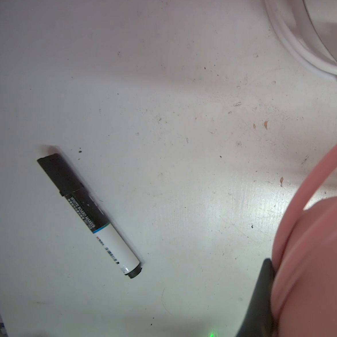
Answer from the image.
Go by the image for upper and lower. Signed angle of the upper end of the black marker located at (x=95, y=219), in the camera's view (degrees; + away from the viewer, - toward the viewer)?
-5

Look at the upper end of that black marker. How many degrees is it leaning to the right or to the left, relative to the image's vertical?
38° to the left

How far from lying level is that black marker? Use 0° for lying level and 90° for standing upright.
1°

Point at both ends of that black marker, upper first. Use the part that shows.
(x=46, y=156) and (x=137, y=275)

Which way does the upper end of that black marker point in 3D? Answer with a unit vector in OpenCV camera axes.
x=-0.49, y=-0.87, z=-0.05

